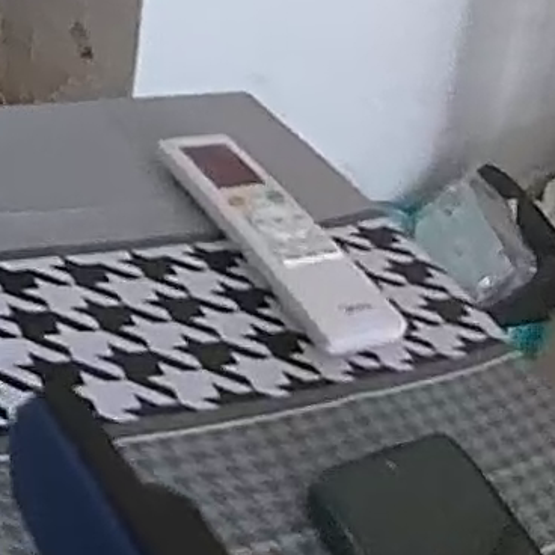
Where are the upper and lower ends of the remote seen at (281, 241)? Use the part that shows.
(171, 130) and (385, 356)
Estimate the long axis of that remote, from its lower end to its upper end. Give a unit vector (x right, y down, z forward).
[-0.53, -0.55, 0.64]
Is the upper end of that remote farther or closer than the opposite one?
Farther.
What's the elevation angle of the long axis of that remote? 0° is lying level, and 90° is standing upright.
0 degrees.
